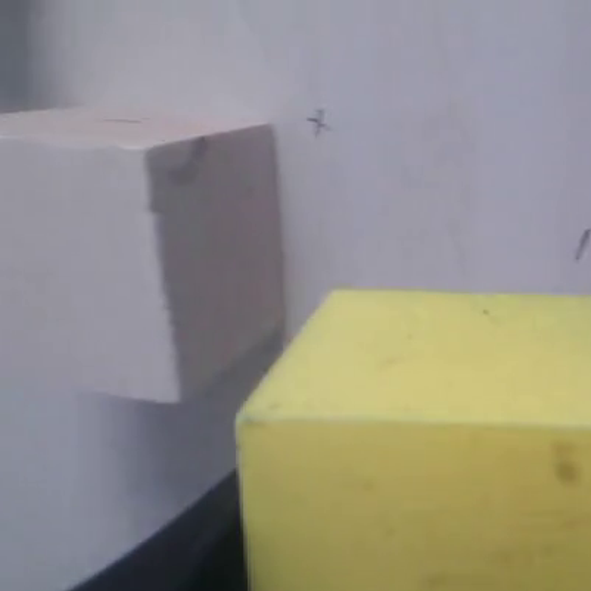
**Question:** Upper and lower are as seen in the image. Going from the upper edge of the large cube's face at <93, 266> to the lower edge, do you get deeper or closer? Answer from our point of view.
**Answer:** Deeper

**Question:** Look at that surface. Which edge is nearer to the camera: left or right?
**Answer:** The right edge

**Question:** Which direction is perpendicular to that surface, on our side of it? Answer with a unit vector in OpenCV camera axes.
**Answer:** x=-0.40, y=0.33, z=-0.86

